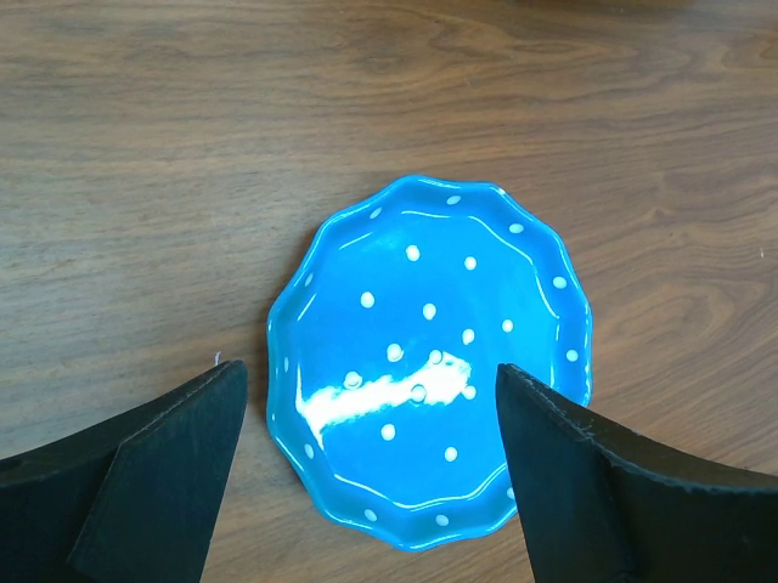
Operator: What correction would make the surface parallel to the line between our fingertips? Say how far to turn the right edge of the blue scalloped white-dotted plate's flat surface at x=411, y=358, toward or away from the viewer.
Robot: Turn it 23 degrees toward the viewer
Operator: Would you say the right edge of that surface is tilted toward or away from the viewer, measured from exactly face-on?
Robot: Away from the viewer
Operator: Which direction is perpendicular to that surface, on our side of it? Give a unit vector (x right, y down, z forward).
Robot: (0.39, -0.01, -0.92)
